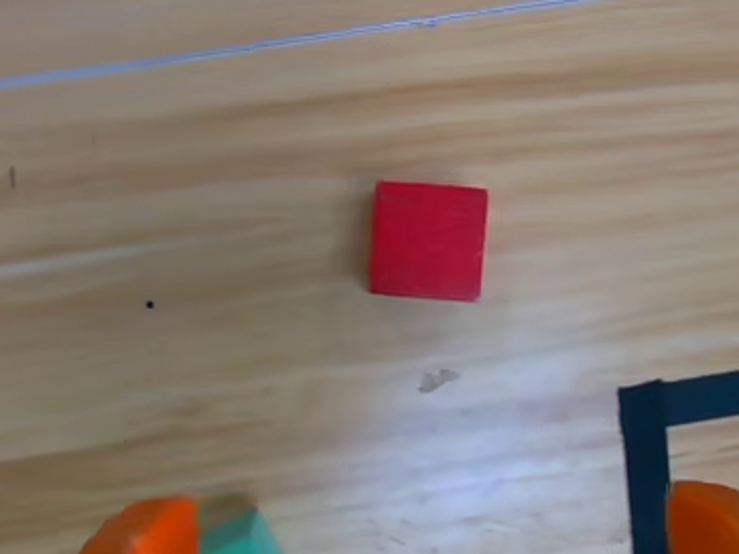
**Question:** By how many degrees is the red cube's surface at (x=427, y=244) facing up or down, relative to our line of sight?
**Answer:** up by 4°

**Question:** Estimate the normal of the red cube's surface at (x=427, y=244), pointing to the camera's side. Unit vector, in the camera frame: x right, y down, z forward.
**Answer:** [0.04, -0.02, -1.00]

